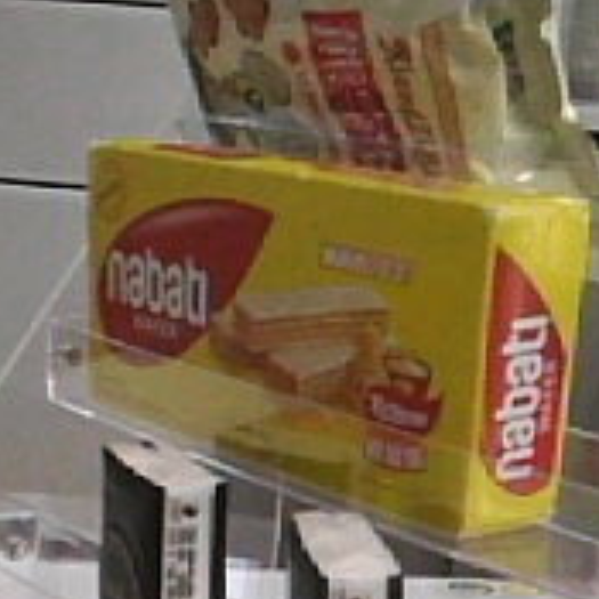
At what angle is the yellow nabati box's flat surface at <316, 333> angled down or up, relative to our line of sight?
6° down
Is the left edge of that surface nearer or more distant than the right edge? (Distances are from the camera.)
more distant
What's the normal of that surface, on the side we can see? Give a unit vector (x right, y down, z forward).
x=-0.78, y=0.05, z=-0.63
